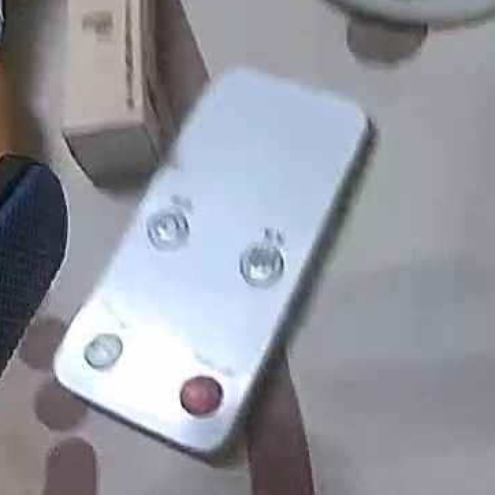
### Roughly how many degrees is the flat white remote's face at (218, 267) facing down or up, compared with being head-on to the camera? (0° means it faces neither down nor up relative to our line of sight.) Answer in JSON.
{"direction": "up", "degrees": 24}

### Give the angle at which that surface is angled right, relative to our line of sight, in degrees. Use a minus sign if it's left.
-15

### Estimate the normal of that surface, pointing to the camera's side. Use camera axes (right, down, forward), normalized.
x=-0.21, y=-0.41, z=-0.89

